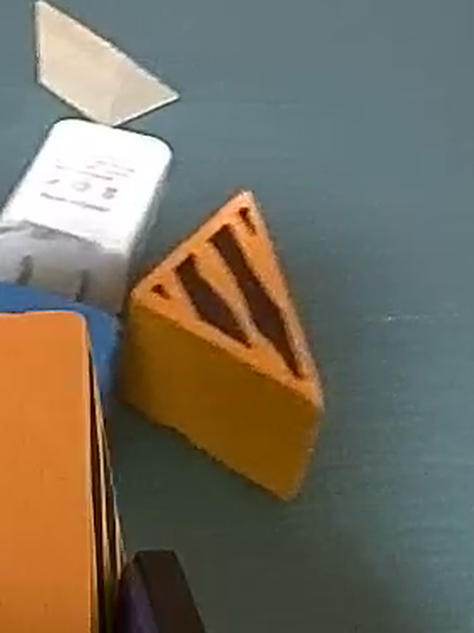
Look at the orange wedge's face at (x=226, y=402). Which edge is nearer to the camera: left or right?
right
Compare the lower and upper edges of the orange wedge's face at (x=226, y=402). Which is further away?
lower
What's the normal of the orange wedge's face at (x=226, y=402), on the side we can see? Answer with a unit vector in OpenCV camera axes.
[-0.51, 0.53, -0.68]
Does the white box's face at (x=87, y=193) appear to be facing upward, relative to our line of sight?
yes
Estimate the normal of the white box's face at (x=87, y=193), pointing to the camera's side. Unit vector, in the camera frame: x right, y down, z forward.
[0.20, -0.71, -0.67]
